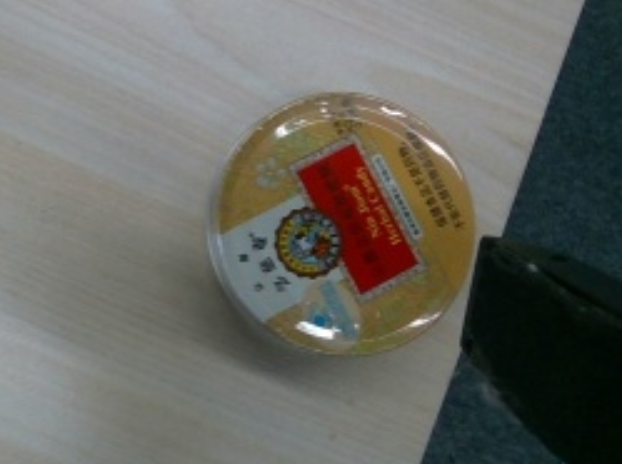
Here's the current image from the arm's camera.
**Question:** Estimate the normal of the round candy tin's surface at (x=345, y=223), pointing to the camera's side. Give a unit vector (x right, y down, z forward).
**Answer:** [0.31, -0.08, -0.95]

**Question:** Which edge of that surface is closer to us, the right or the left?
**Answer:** The left edge.

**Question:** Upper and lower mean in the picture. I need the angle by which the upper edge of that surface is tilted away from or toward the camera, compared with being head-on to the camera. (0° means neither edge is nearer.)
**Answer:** Away from the camera by 6°.

